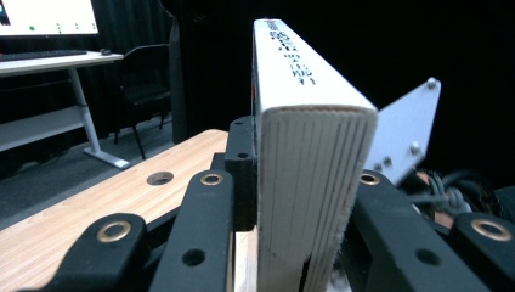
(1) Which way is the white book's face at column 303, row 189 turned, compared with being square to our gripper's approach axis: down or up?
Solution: down
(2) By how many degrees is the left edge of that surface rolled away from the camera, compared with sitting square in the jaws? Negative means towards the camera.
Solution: 1
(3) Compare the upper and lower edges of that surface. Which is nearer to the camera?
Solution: upper
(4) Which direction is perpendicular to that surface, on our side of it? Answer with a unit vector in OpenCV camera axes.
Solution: x=-0.02, y=0.48, z=-0.88
